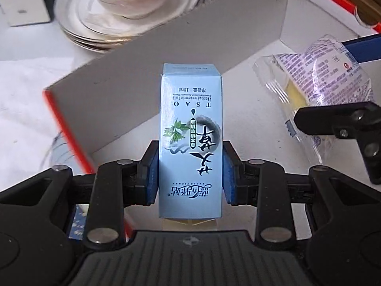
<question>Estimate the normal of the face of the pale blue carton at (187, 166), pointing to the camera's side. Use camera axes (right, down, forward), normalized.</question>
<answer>x=0.06, y=0.08, z=-0.99</answer>
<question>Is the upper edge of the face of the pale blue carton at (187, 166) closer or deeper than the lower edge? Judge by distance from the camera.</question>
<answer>closer</answer>
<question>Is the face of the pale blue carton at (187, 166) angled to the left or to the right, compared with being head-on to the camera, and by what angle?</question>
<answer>right by 3 degrees</answer>
